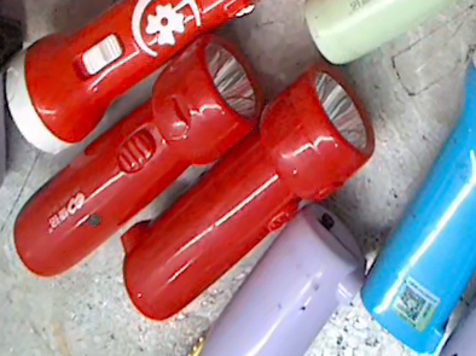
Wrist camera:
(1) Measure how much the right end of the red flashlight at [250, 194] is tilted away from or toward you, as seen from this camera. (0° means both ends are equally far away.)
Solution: Toward by 30 deg
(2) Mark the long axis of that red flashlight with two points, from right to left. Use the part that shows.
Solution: [355, 98] and [131, 302]
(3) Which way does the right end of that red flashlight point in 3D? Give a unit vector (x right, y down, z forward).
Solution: (0.69, -0.52, -0.50)
